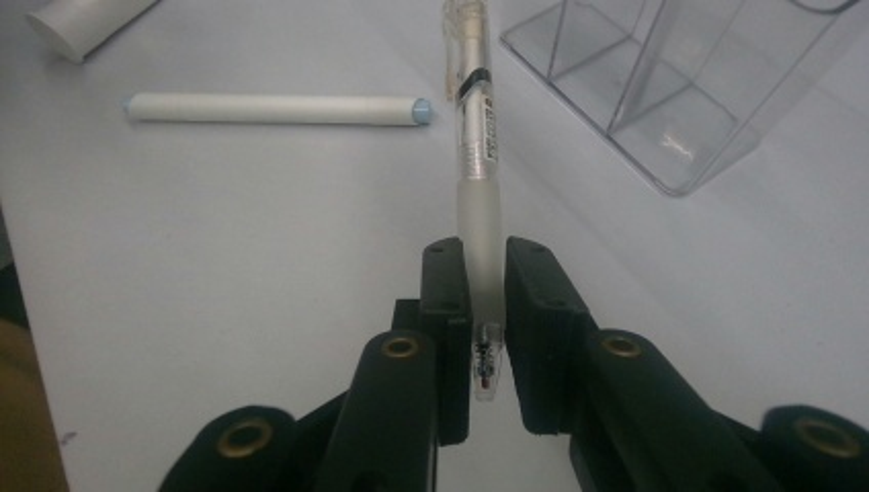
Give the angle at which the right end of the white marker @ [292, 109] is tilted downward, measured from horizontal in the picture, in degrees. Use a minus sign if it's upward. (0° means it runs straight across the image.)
1
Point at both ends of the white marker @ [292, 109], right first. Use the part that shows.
[431, 111] and [126, 107]
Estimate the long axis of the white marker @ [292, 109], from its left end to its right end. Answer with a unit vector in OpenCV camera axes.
[1.00, 0.04, -0.06]
